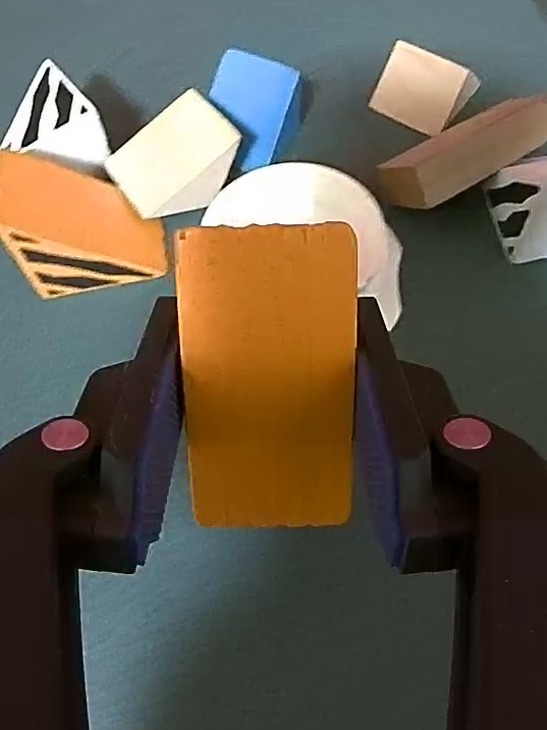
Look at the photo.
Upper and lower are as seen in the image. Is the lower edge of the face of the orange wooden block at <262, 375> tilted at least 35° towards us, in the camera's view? Nope.
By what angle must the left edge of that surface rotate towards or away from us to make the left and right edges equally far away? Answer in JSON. {"turn": "towards", "degrees": 1}
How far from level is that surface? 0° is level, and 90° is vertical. 48°.
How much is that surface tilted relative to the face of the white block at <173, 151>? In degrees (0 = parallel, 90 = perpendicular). 37°.
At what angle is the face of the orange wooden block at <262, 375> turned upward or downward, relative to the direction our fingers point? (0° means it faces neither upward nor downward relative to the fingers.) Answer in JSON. {"direction": "up", "degrees": 11}
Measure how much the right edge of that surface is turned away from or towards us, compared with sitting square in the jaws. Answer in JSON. {"direction": "towards", "degrees": 1}
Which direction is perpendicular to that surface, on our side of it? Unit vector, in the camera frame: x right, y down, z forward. (0.00, 0.41, -0.91)
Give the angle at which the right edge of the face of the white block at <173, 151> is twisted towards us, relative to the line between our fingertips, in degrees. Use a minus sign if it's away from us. 17
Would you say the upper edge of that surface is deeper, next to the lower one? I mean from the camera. Yep.
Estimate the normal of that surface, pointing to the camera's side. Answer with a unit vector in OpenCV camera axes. (-0.28, -0.15, -0.95)
